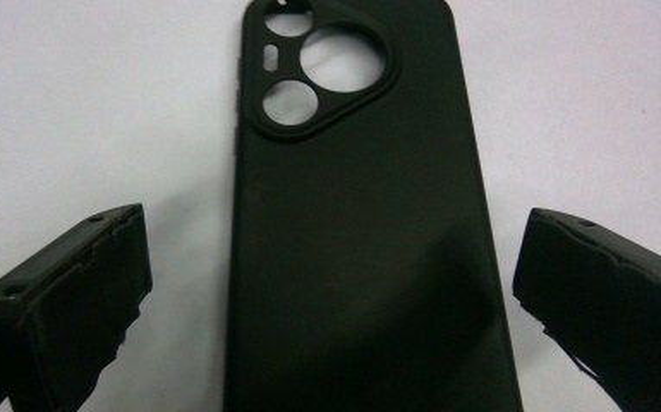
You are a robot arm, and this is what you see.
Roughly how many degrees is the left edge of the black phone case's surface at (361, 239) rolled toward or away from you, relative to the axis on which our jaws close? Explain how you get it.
Normal (right, down, forward): [0.08, -0.30, -0.95]
Line between the fingertips: [1.00, 0.01, 0.09]
Result: 1 degree away
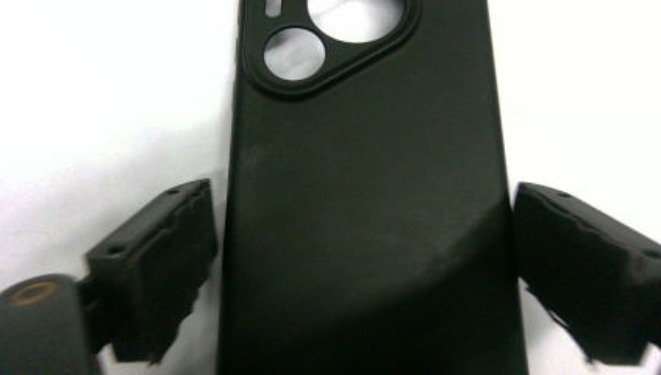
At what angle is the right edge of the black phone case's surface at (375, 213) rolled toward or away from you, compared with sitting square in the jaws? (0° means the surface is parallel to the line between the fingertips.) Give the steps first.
Normal (right, down, forward): [0.00, -0.17, -0.99]
Line between the fingertips: [1.00, 0.01, 0.00]
Result: 0 degrees
